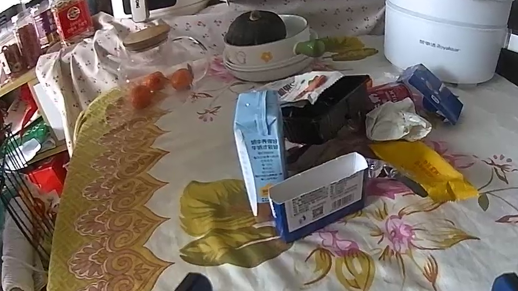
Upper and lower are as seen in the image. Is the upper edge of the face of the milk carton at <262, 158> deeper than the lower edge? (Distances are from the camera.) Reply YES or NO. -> NO
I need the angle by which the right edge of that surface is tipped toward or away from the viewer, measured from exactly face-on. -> 7 degrees toward
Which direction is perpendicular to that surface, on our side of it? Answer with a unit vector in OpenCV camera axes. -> x=-0.12, y=0.55, z=-0.82
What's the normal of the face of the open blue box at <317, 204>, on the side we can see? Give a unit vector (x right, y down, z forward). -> x=0.36, y=0.50, z=-0.79
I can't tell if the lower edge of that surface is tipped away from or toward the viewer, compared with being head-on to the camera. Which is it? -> away
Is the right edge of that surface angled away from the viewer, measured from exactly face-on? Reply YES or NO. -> YES
